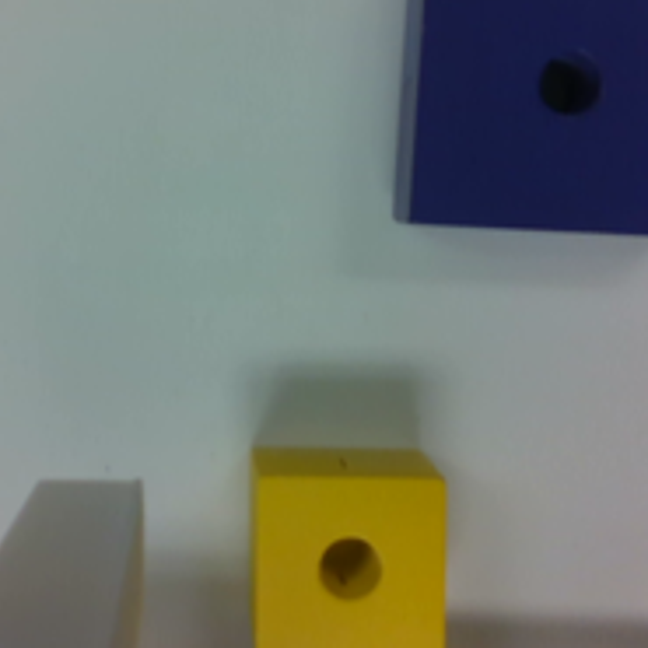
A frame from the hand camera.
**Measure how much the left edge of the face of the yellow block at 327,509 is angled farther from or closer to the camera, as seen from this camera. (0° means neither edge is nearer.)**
7 degrees closer to the camera

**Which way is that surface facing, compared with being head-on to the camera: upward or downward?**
downward

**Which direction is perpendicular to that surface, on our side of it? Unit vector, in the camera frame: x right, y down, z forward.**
x=0.11, y=0.11, z=-0.99

